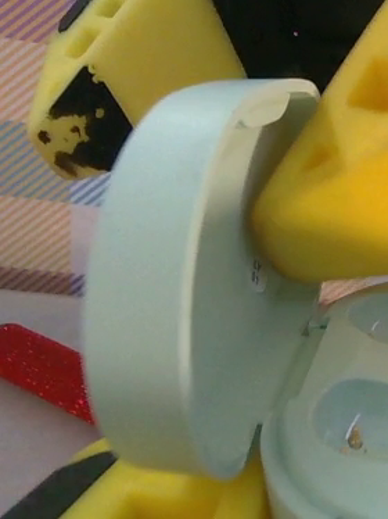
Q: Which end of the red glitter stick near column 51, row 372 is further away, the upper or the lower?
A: The upper end
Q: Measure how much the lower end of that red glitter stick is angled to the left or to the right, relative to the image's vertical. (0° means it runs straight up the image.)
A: 39 degrees to the right
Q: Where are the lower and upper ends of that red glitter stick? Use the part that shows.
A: column 92, row 423 and column 8, row 320
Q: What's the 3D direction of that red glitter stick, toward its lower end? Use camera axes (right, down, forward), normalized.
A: [0.56, 0.52, -0.65]
